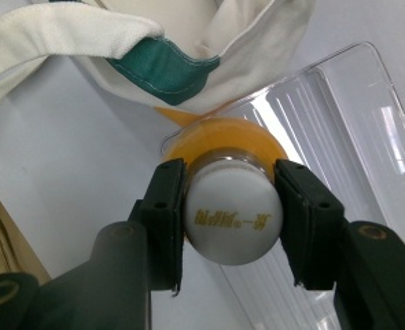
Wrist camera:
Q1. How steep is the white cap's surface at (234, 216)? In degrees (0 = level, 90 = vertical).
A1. 3 degrees.

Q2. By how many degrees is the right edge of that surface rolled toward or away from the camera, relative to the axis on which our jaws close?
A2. Toward by 1 degree.

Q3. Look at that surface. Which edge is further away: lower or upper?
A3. Lower.

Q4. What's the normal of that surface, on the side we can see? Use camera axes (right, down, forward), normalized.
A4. (-0.01, 0.19, -0.98)

